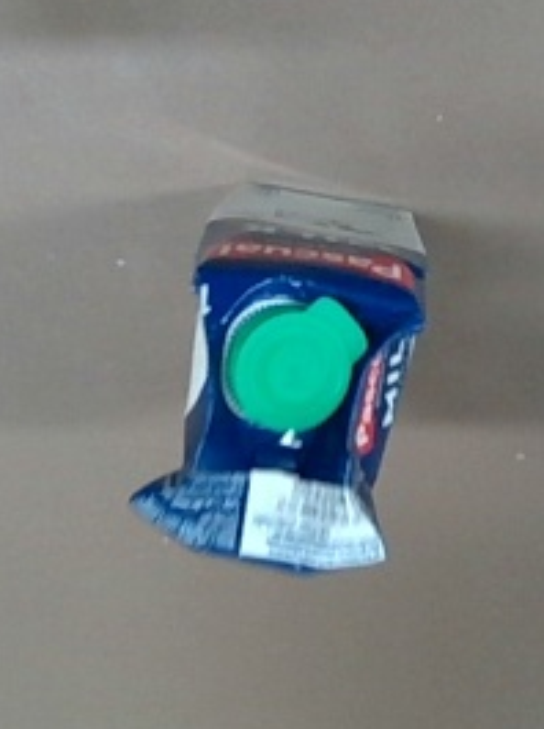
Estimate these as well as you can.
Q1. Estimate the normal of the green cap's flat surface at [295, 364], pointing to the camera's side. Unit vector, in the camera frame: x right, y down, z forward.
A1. x=0.09, y=0.18, z=-0.98

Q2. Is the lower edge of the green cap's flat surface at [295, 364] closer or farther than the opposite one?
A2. Farther.

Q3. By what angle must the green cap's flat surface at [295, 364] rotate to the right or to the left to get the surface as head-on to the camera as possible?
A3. Turn it to the left by 7 degrees.

